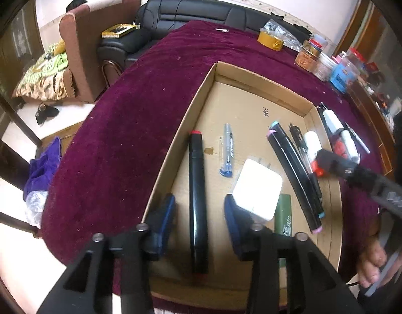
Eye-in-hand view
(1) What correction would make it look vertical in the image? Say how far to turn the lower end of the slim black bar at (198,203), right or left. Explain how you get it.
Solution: Ends: lower (200,273); upper (196,131)
Result: turn it left by 2 degrees
